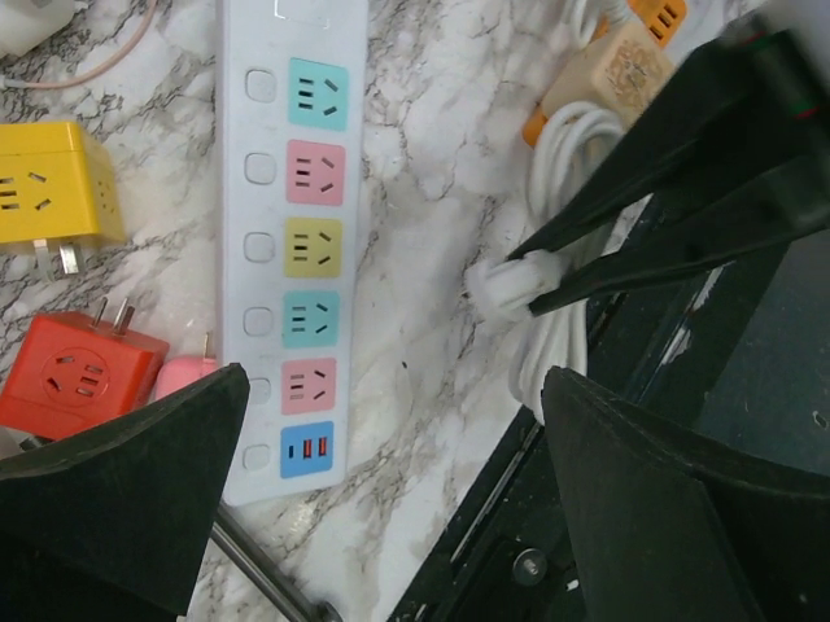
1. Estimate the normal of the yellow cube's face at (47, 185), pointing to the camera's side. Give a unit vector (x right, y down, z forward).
x=0.28, y=0.03, z=-0.96
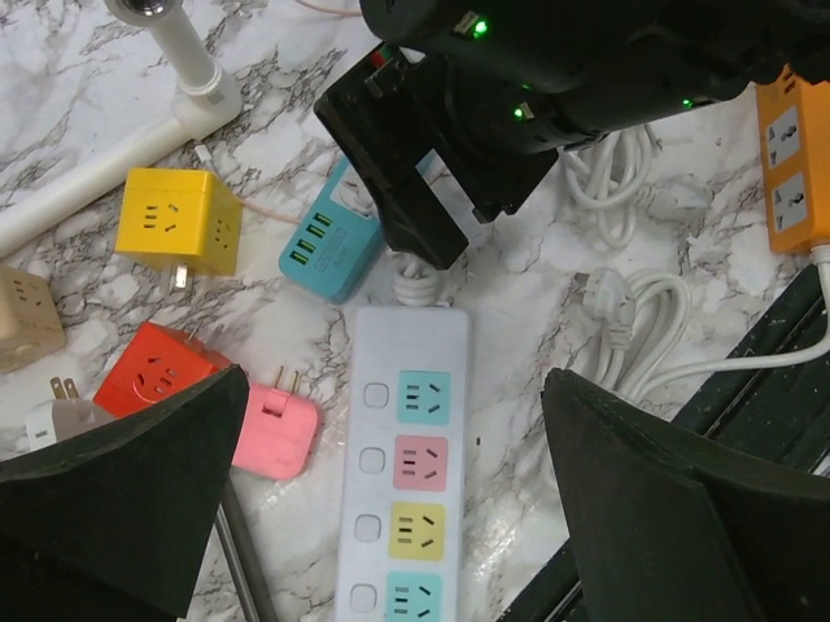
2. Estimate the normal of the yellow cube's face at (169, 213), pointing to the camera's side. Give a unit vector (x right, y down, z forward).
x=-0.03, y=-0.17, z=-0.98
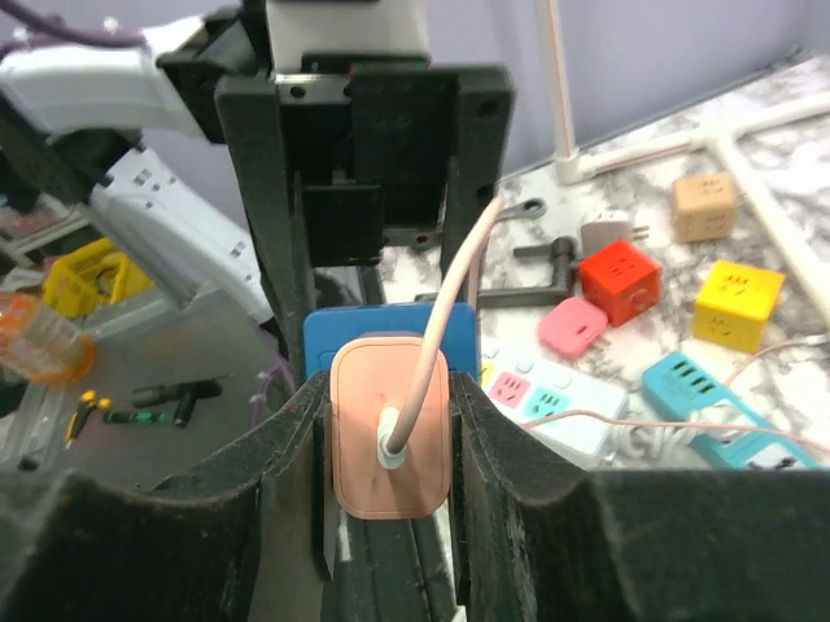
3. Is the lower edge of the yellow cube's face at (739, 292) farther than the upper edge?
no
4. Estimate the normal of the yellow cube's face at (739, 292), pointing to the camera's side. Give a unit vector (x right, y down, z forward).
x=-0.33, y=-0.61, z=-0.72
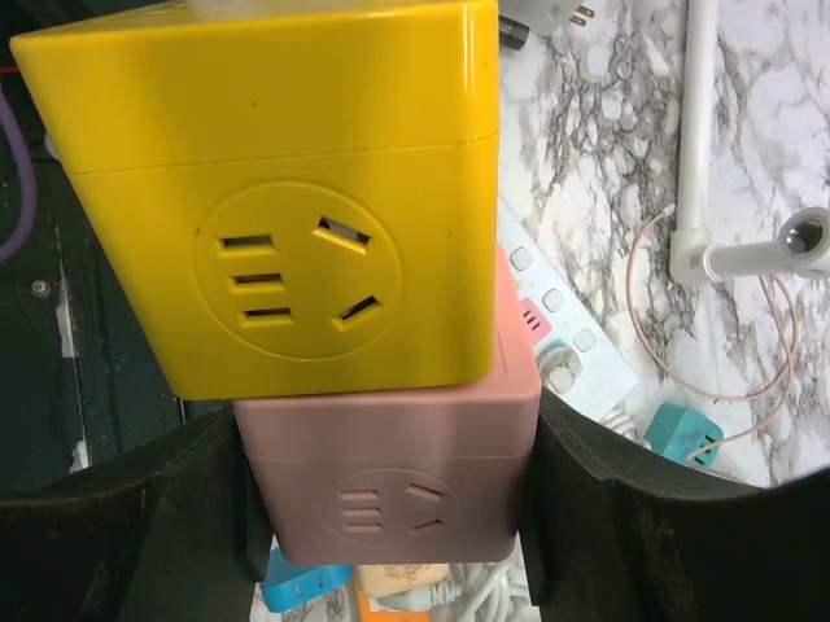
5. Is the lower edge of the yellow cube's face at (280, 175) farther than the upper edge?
yes
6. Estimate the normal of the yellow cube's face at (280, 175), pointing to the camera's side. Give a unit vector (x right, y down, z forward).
x=0.03, y=0.57, z=-0.82
